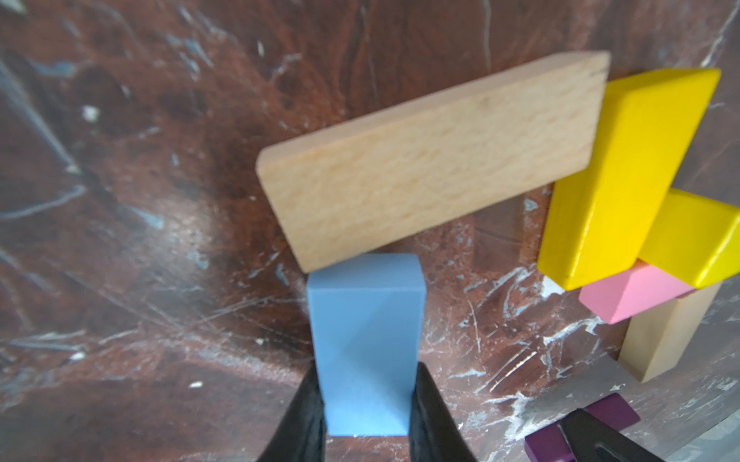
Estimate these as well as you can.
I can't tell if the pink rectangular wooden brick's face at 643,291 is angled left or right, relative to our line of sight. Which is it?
right
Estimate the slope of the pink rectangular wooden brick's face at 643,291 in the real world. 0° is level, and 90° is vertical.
1°
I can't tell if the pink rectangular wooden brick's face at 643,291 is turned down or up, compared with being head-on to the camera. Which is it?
down
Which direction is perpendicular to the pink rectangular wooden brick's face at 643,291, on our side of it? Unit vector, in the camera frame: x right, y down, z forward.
[0.24, 0.47, -0.85]
